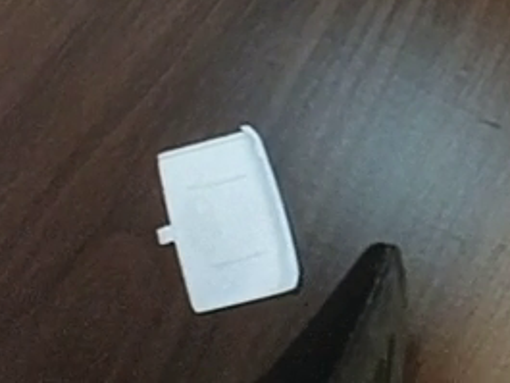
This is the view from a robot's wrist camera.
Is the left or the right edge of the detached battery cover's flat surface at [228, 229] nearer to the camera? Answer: right
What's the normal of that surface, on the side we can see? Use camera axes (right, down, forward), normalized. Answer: (-0.27, -0.14, -0.95)
